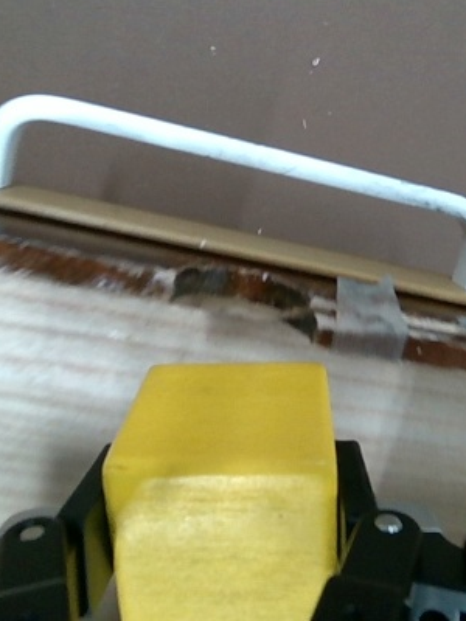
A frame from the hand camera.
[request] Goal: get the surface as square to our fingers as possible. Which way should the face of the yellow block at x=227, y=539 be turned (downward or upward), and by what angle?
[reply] turn it upward by 7°
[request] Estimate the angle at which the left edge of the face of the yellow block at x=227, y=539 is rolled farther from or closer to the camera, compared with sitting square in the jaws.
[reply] farther from the camera by 1°
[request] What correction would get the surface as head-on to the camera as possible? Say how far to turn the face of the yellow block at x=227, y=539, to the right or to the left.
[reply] turn it to the right by 4°
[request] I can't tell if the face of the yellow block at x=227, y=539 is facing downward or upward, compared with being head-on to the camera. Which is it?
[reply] downward
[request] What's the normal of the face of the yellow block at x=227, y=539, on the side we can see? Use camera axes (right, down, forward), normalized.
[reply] x=-0.06, y=0.33, z=-0.94
